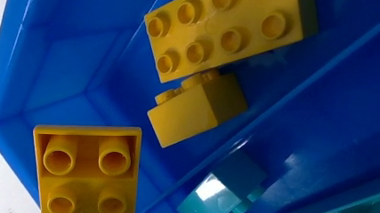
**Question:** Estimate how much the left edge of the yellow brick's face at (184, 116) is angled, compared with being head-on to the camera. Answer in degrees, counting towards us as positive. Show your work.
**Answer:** Normal (right, down, forward): x=-0.47, y=0.22, z=-0.85
Result: -30

